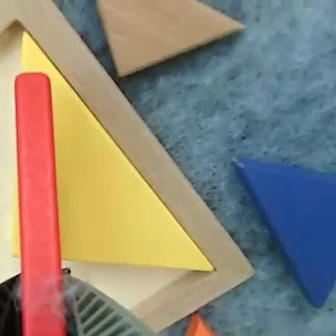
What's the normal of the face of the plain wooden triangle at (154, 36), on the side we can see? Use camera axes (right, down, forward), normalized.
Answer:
(0.22, 0.32, -0.92)
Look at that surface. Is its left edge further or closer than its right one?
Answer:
Closer
